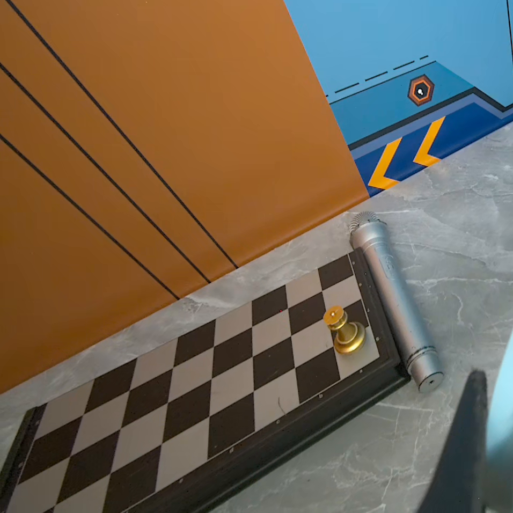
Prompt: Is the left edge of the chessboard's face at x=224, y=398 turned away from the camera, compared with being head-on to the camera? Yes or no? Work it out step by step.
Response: Normal (right, down, forward): x=-0.49, y=-0.66, z=-0.57
Result: yes

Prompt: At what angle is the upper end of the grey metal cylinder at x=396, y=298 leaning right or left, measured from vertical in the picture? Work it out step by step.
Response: Ends: upper x=362, y=212; lower x=432, y=390
Result: 22° left

